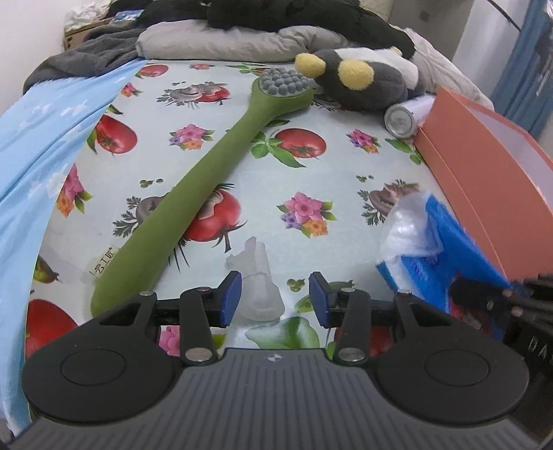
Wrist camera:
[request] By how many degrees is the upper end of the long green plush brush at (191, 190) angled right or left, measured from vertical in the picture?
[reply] Right by 39 deg.
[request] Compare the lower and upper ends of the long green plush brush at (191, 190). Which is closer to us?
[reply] The lower end.
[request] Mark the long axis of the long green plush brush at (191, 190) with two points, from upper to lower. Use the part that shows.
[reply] (301, 72) and (100, 322)
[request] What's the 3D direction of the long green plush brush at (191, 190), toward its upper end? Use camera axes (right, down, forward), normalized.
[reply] x=0.33, y=-0.72, z=0.61
